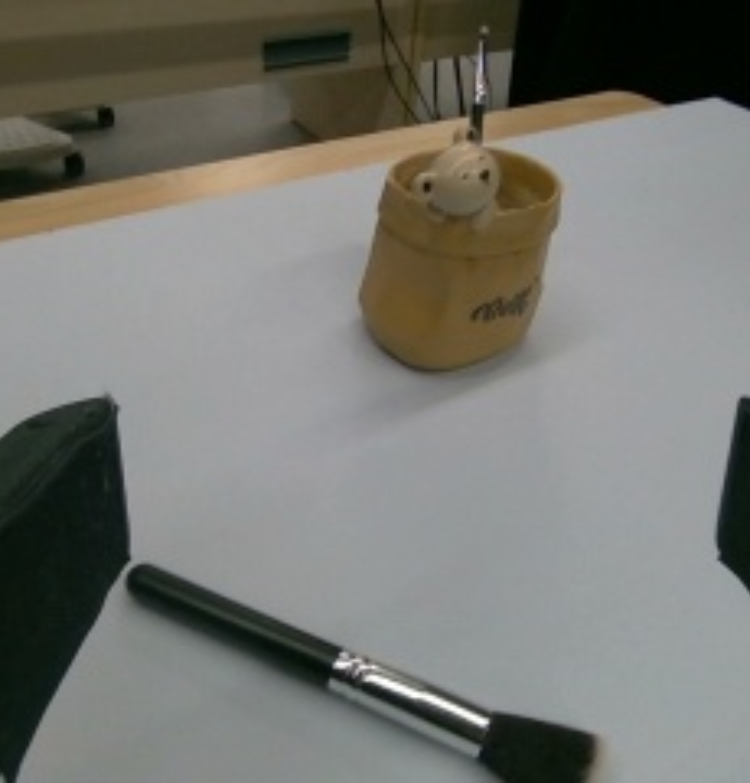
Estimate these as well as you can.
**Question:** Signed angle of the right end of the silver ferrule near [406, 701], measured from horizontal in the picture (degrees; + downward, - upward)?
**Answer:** 24

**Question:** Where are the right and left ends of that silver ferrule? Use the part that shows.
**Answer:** [484, 736] and [332, 667]

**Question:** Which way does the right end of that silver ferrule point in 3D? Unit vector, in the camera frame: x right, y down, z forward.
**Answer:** (0.92, 0.30, -0.26)

